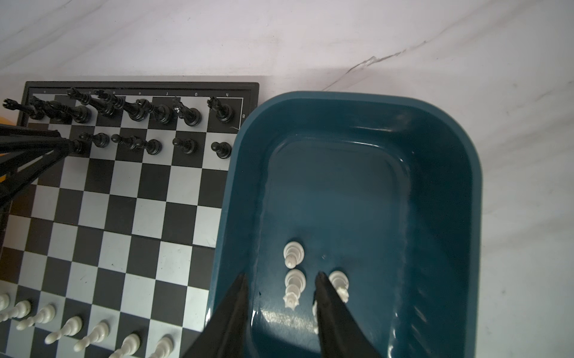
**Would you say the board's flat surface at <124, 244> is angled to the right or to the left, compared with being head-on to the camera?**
Left.

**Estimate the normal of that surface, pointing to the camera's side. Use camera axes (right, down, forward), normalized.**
(-0.14, -0.07, -0.99)

